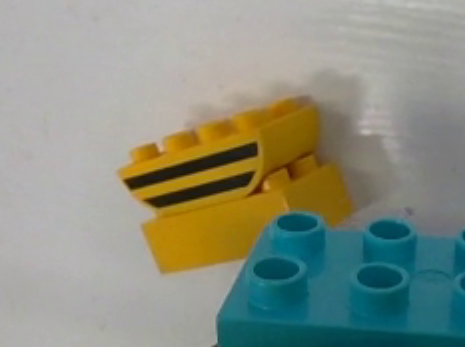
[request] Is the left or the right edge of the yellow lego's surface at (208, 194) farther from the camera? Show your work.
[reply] Normal (right, down, forward): [-0.60, 0.28, -0.75]
Result: The left edge.
